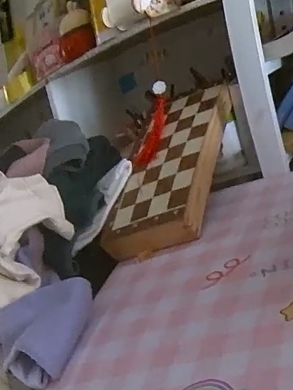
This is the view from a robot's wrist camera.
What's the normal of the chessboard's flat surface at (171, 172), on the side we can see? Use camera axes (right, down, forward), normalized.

[-0.55, -0.62, -0.56]

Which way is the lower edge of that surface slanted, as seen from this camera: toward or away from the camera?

Toward

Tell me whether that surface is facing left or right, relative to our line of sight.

Left

